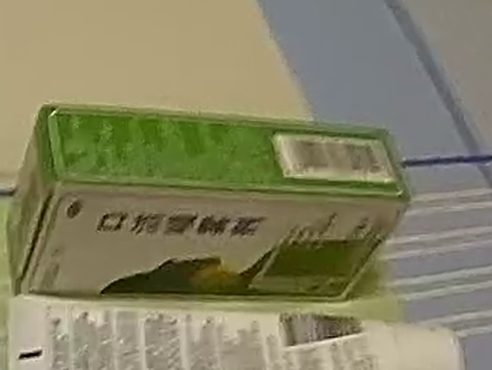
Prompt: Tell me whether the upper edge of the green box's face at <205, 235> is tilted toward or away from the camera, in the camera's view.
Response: Toward the camera.

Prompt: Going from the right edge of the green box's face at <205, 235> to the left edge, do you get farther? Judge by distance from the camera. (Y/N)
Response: N

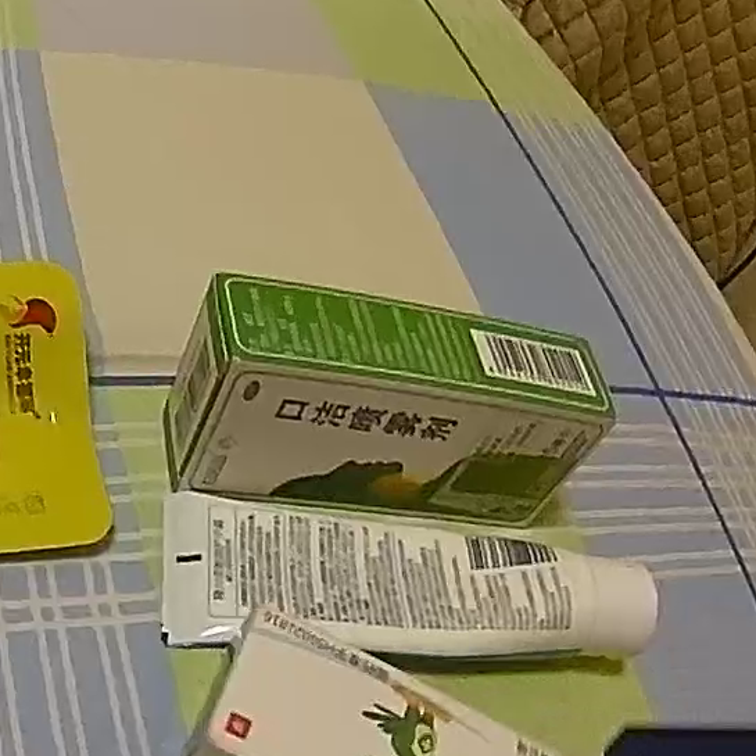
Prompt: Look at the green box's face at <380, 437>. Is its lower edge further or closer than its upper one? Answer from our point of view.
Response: Further.

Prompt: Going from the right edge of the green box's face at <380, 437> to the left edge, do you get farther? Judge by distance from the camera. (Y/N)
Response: N

